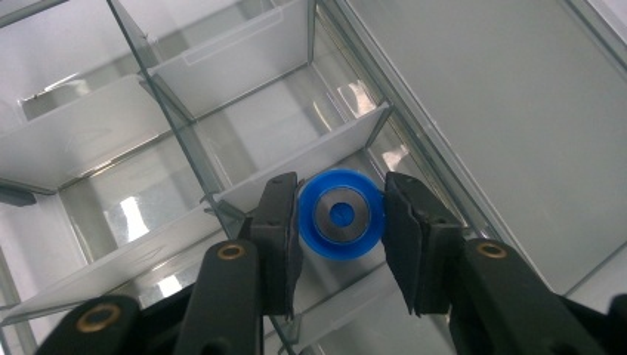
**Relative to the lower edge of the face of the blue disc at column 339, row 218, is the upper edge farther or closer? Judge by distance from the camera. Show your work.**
Normal (right, down, forward): (0.01, 0.12, -0.99)
Result: closer

